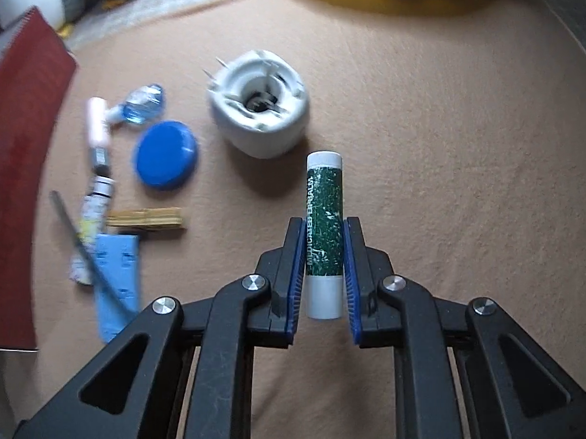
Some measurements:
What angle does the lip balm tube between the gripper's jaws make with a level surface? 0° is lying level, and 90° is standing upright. 5°
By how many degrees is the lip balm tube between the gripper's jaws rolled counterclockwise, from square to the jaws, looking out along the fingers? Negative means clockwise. 1
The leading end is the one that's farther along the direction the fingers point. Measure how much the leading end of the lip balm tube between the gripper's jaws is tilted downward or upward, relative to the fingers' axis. upward by 53°
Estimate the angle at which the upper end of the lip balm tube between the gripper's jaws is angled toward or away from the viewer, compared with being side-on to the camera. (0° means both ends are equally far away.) away from the viewer by 7°
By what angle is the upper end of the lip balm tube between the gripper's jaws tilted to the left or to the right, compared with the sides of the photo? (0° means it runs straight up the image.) to the left by 1°
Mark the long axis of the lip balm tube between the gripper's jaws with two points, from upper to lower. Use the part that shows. 323,151 and 325,319
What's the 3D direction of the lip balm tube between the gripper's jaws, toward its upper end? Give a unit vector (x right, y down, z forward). x=0.02, y=-0.99, z=0.16
